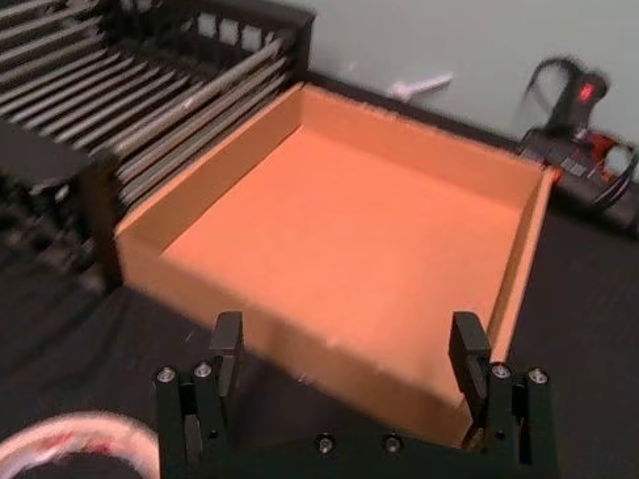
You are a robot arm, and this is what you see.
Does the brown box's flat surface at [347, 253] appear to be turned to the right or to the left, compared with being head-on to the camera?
right
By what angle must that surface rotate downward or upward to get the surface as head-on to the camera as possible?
turn it 44° down
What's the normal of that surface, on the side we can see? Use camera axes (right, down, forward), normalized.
(0.08, -0.71, -0.70)
